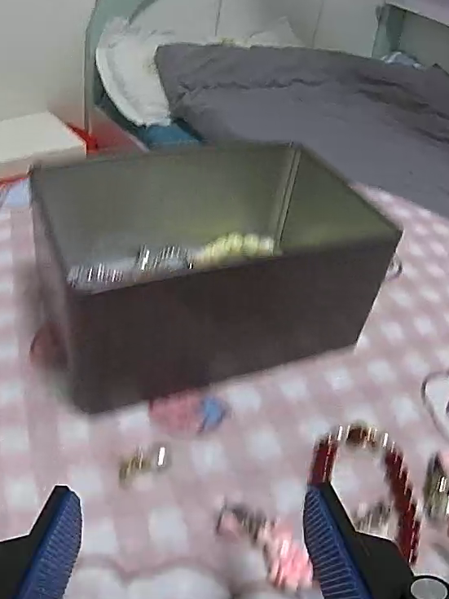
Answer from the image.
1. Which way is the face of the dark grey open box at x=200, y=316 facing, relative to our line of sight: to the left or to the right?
Right
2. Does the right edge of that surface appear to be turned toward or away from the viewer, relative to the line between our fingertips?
Away
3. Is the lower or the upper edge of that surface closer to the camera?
The upper edge
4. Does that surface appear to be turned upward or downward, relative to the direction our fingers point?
Down
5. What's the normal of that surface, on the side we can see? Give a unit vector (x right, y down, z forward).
(0.43, 0.63, -0.65)
